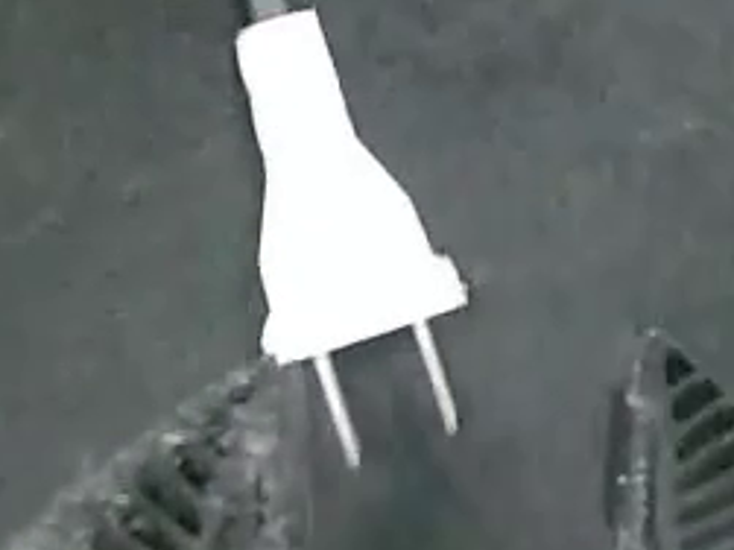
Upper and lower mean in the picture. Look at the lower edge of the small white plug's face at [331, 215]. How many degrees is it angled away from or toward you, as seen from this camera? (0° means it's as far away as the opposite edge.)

Away from me by 5°

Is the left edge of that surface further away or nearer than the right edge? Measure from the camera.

Nearer

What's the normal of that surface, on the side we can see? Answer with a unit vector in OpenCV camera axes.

(0.17, 0.13, -0.98)

